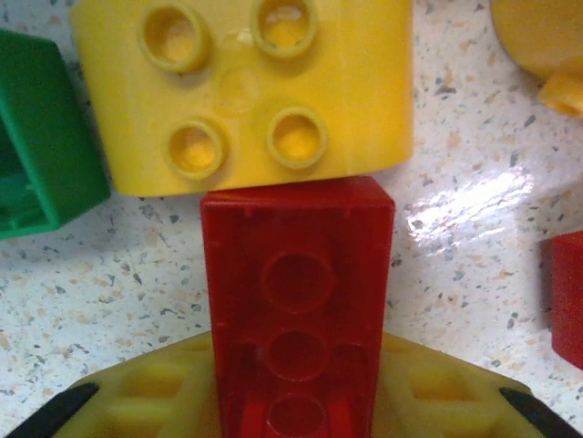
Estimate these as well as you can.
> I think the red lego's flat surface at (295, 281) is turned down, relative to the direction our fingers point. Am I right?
no
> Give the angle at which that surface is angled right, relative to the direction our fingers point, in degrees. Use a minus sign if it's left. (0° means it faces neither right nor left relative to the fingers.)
0
